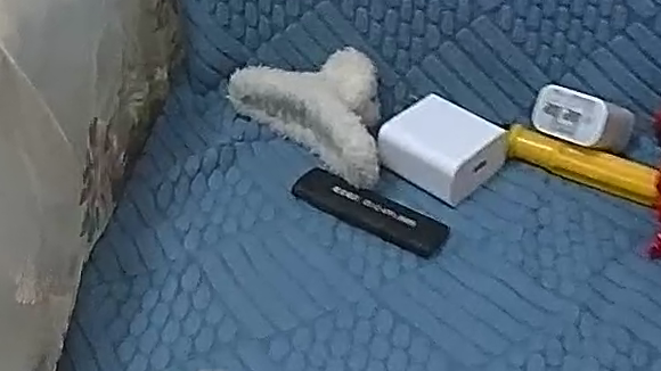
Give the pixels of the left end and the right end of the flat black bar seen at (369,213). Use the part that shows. (295,178) and (444,247)
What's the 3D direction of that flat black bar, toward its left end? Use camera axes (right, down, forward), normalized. x=-0.82, y=-0.37, z=0.44
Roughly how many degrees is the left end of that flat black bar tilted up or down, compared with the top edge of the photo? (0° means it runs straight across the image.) up by 25 degrees
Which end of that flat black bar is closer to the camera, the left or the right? right
